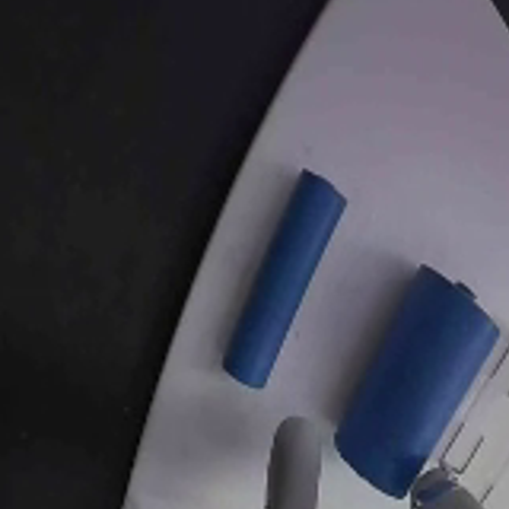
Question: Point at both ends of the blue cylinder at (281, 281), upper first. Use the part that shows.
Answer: (325, 180) and (241, 382)

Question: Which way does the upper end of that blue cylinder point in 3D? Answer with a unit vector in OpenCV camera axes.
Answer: [0.43, -0.90, -0.07]

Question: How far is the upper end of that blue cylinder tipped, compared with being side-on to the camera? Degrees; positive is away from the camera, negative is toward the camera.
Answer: -5

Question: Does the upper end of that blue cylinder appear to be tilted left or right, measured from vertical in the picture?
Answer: Right.

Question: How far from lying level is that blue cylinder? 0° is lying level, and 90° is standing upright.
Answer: 0°.

